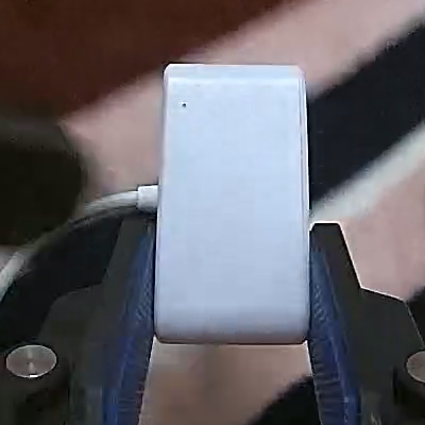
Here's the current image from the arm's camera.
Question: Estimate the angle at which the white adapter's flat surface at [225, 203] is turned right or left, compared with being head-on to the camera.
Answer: Left by 1°.

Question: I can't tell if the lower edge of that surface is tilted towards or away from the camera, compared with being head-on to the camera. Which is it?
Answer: Towards.

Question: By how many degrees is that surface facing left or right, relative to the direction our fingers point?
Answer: Left by 3°.

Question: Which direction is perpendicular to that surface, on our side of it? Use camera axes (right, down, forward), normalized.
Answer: [-0.04, -0.16, -0.99]

